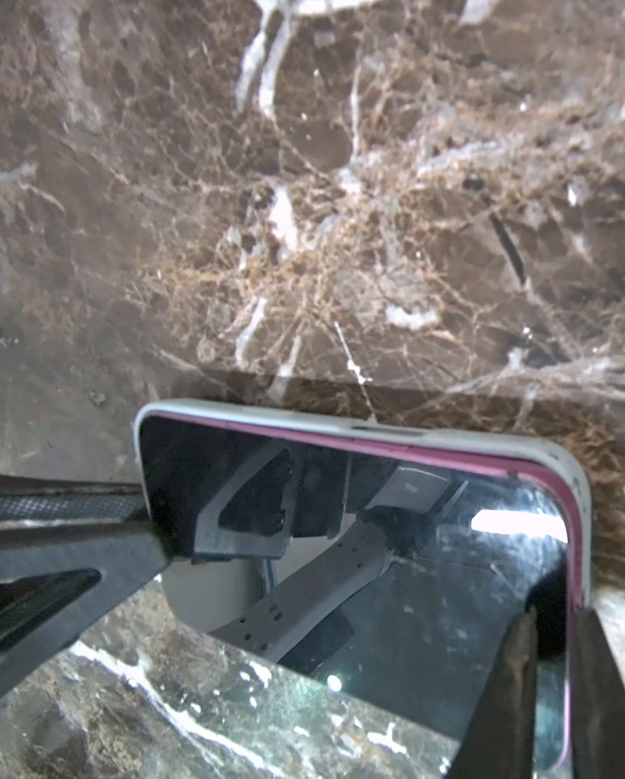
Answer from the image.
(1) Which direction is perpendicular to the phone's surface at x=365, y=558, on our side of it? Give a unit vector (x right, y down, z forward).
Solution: [-0.74, 0.21, -0.64]
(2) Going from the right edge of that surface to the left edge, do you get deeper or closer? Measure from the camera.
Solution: Deeper
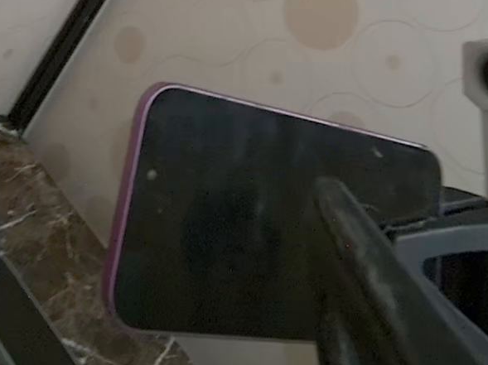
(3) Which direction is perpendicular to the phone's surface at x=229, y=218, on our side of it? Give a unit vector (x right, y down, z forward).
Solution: [0.58, 0.14, -0.81]
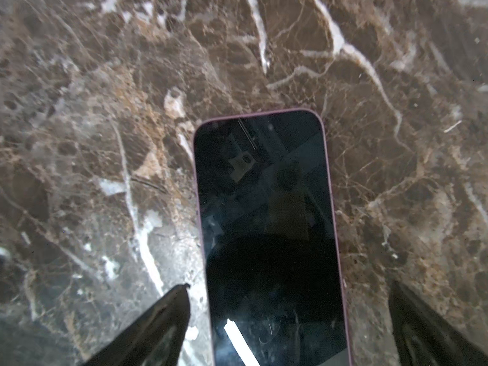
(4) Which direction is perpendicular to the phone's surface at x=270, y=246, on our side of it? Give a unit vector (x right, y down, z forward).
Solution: [-0.19, 0.00, -0.98]
